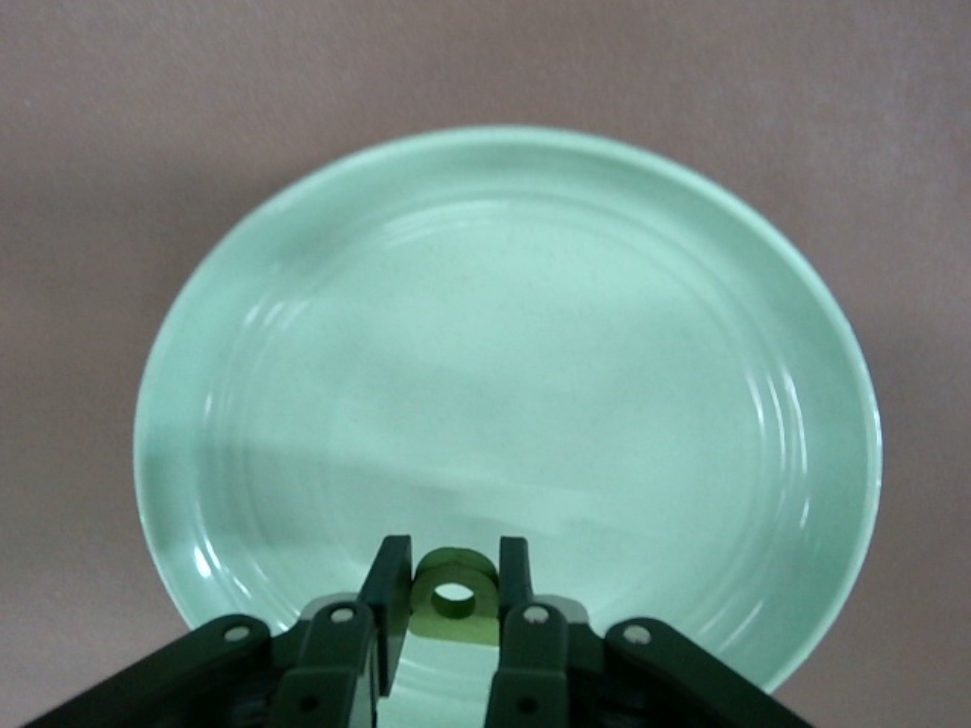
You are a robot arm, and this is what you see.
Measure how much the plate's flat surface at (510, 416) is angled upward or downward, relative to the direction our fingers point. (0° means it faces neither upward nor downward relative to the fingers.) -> down by 14°
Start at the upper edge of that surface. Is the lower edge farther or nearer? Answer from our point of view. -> farther
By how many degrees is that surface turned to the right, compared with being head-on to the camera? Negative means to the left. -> 0
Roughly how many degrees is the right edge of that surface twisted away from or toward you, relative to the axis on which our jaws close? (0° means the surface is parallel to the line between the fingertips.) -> toward by 2°
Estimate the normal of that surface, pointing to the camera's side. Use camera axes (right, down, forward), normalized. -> [-0.04, 0.32, -0.95]
